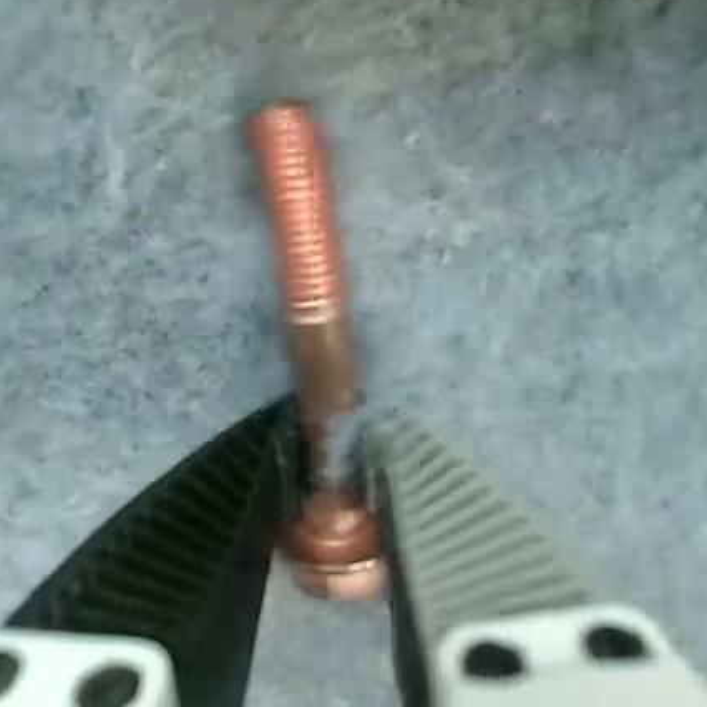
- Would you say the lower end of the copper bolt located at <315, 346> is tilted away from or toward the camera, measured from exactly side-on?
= away
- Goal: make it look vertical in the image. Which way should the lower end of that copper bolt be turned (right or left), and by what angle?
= turn it 5 degrees left
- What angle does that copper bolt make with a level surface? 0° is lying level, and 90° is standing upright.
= 2 degrees
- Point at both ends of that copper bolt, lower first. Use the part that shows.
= <338, 600> and <292, 101>
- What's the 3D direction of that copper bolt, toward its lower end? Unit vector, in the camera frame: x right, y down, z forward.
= (0.07, 0.93, 0.36)
